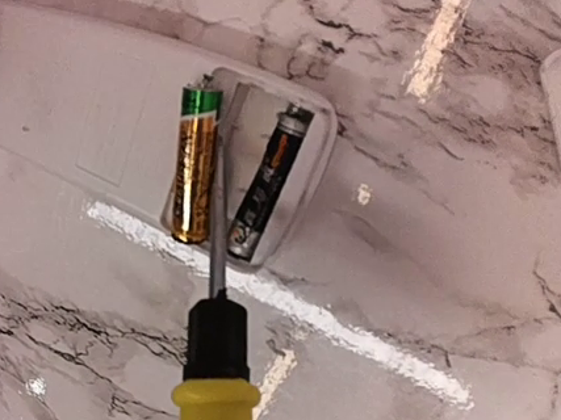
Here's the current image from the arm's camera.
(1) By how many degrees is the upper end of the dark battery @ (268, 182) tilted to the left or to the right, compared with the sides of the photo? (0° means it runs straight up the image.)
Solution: to the right by 25 deg
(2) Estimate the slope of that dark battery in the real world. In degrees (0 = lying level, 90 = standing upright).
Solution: 3 deg
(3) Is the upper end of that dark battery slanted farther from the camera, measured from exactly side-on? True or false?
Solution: false
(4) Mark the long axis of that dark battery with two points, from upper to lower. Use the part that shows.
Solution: (301, 108) and (234, 256)
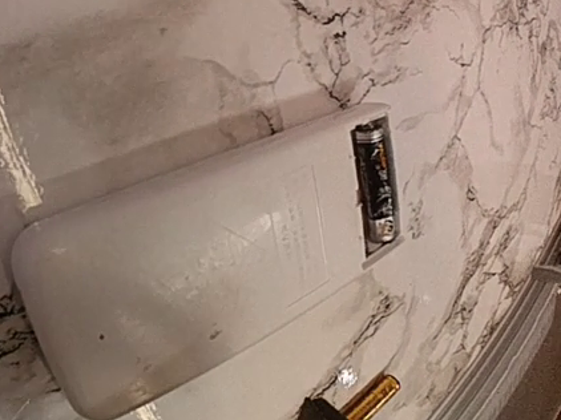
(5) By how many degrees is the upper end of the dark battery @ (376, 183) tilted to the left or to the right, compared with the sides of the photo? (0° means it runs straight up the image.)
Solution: to the left by 8 deg
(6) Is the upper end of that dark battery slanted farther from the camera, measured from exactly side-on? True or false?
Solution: false
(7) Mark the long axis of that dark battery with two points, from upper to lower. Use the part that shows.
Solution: (366, 124) and (383, 243)
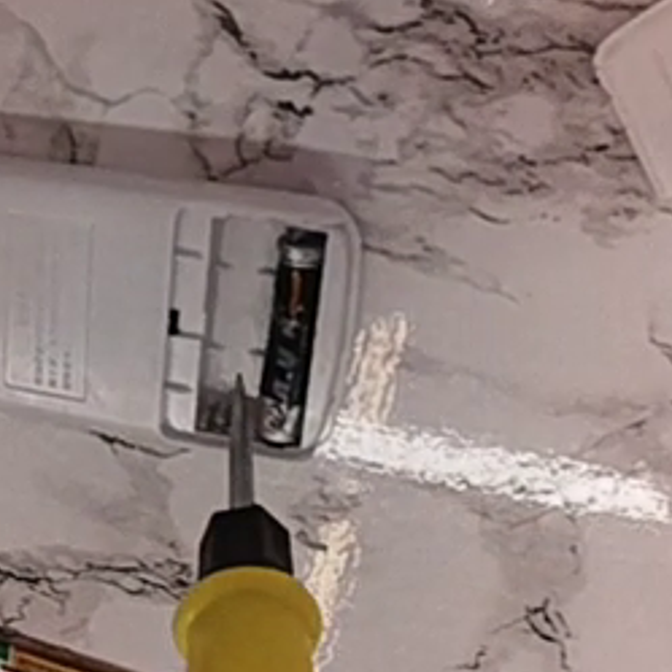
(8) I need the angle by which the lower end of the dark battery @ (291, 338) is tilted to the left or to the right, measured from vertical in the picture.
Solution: to the left by 7 deg
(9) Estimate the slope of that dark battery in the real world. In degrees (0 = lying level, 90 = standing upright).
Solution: 3 deg
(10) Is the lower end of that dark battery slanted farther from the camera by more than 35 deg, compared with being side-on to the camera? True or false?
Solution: false
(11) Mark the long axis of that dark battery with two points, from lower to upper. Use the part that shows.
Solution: (278, 446) and (303, 230)
